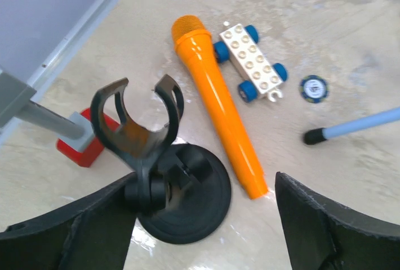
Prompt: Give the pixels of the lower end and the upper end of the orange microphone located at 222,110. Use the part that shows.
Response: 260,196 and 180,17

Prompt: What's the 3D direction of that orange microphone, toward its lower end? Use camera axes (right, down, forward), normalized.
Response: [0.39, 0.91, -0.12]

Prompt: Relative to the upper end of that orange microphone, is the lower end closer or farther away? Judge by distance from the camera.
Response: closer

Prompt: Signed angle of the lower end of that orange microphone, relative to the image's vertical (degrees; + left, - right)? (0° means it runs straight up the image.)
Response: -24

